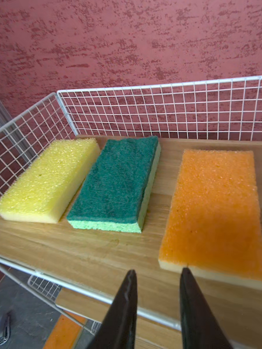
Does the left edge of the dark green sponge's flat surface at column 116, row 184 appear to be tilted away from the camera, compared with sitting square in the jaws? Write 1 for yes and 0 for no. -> 1
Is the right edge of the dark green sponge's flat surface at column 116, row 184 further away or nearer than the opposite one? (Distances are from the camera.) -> nearer
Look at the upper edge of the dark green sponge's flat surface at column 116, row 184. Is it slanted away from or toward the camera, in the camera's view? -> away
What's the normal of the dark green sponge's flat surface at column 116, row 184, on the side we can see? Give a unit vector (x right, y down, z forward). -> (-0.28, -0.72, -0.64)
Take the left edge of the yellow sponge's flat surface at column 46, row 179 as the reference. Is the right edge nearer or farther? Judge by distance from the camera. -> nearer
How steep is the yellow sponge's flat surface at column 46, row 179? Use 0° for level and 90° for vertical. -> 0 degrees
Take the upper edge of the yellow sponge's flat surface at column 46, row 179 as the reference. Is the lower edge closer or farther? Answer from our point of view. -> closer
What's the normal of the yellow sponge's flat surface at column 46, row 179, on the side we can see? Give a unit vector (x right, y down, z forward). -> (-0.26, -0.72, -0.64)
